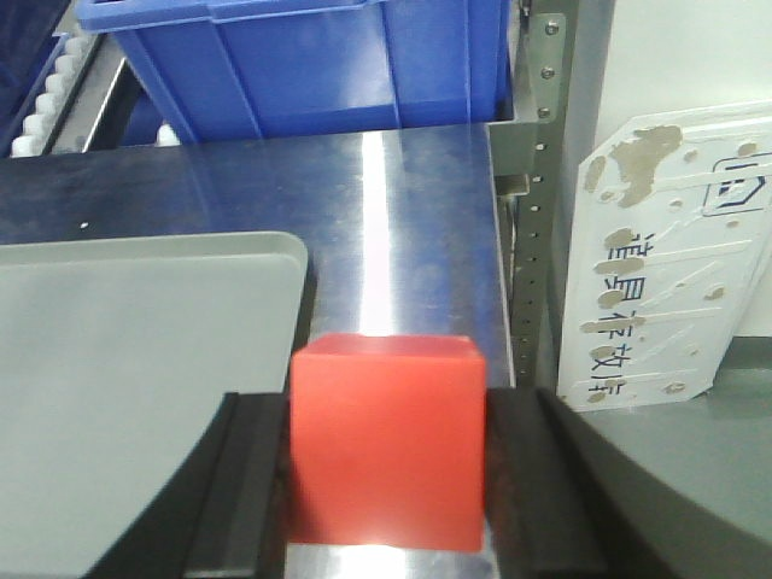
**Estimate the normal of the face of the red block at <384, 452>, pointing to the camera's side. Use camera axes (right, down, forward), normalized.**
[-0.04, 0.13, -0.99]

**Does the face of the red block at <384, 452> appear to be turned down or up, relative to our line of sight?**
down

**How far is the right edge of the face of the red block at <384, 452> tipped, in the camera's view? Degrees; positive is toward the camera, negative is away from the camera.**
3

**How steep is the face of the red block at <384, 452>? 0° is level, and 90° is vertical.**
48°

